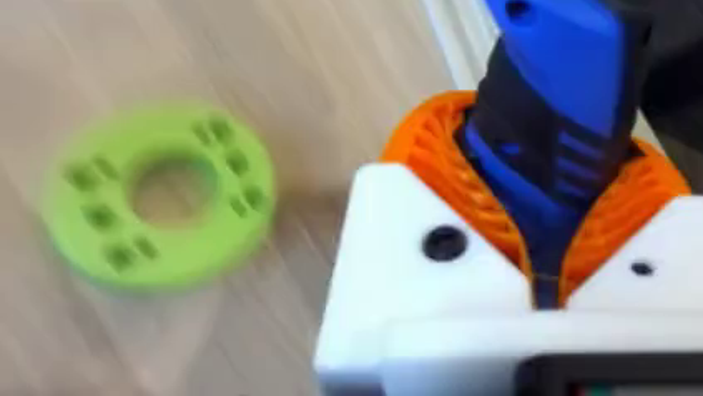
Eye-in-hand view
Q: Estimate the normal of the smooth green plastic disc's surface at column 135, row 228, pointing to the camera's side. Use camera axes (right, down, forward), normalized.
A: x=0.41, y=-0.24, z=-0.88
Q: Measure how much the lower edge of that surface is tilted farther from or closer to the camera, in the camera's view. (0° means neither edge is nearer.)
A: Closer by 12°.
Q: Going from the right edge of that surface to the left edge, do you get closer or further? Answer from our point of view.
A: Closer.
